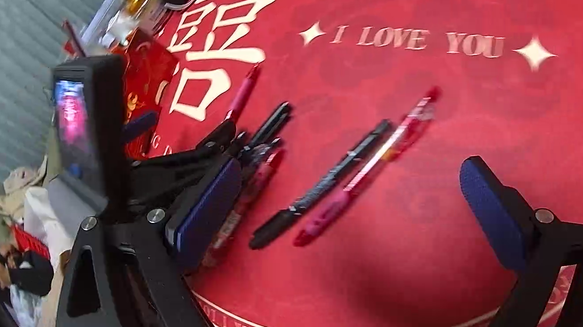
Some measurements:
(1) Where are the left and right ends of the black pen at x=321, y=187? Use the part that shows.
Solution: x=251, y=247 and x=390, y=122
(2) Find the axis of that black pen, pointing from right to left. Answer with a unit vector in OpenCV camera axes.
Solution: x=-0.69, y=0.66, z=0.29
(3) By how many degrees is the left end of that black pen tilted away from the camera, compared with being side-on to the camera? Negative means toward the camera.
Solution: 18
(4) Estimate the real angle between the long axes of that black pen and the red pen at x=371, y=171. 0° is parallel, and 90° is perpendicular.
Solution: 4 degrees
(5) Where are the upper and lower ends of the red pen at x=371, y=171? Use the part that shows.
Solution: x=441, y=90 and x=294, y=245
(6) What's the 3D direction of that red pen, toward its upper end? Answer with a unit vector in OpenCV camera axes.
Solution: x=0.67, y=-0.71, z=-0.24
